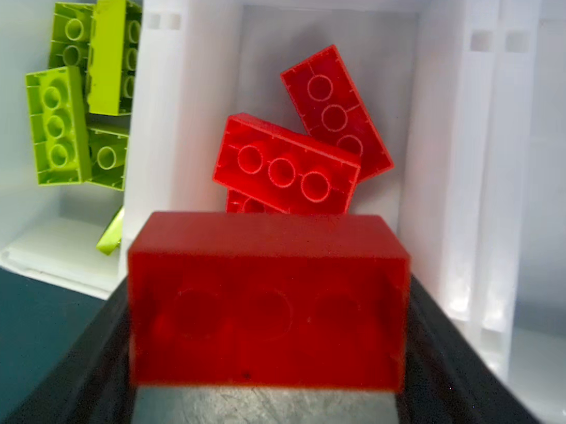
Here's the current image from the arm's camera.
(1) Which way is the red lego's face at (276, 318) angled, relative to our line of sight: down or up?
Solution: down
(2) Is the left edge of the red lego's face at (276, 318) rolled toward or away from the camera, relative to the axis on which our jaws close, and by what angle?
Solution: away by 1°
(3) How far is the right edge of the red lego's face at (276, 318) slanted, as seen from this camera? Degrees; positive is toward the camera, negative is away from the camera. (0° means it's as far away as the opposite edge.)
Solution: -4
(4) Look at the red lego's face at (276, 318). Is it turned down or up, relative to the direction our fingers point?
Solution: up
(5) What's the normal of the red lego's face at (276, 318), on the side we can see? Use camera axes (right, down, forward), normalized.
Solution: x=0.08, y=0.40, z=-0.91
